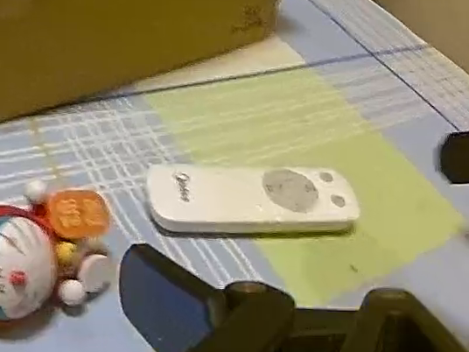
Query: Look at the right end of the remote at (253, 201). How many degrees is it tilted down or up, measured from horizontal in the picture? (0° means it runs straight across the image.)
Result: 3° down
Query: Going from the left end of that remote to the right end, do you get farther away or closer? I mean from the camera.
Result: farther away
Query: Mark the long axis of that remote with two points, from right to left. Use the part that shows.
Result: (359, 205) and (145, 195)
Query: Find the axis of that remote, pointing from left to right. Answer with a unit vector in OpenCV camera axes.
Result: [0.94, 0.06, 0.34]
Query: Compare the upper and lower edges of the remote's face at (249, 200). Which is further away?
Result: upper
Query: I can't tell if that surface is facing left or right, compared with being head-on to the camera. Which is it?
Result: right
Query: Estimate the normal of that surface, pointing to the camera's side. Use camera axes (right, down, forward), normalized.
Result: [0.28, -0.70, -0.65]
